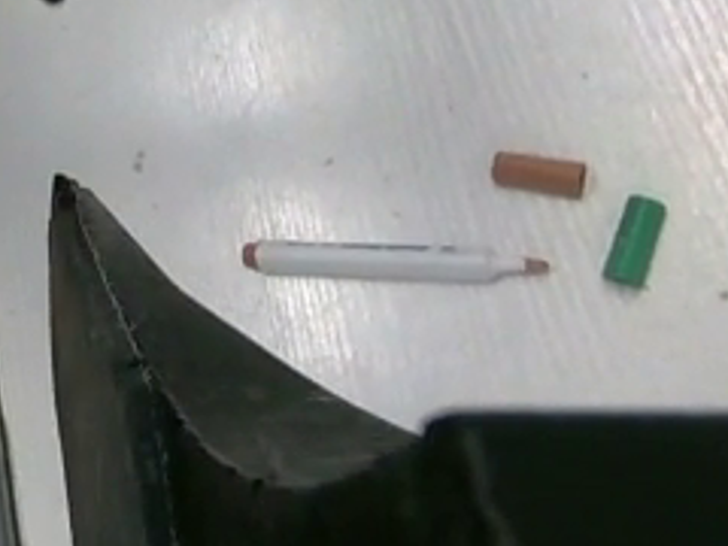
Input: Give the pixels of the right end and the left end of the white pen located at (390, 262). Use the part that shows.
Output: (547, 268) and (244, 256)
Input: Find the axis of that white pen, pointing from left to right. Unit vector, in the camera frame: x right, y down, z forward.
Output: (0.96, 0.02, -0.27)
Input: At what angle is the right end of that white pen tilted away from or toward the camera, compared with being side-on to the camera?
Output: Toward by 15 deg
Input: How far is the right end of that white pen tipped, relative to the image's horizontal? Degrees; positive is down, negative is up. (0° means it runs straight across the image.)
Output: 2
